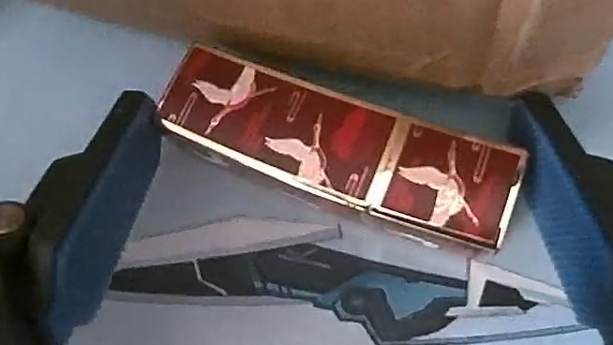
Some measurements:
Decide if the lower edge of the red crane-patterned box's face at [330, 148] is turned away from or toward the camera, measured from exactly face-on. Toward the camera
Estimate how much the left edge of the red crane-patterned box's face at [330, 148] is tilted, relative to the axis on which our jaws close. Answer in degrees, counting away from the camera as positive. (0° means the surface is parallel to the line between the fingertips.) 7
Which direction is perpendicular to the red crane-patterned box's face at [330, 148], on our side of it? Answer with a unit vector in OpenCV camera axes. x=-0.15, y=-0.25, z=-0.96
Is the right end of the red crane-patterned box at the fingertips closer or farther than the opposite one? Closer
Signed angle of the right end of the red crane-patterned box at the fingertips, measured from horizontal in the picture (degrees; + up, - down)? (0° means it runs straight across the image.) -21
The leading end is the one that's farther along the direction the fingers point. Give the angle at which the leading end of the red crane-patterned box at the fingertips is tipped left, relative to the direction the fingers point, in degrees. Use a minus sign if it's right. 67
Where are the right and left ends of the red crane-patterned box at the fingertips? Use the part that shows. [513, 210] and [170, 76]
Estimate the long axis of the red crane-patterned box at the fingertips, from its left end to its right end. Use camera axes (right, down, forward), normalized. x=0.89, y=0.38, z=-0.24
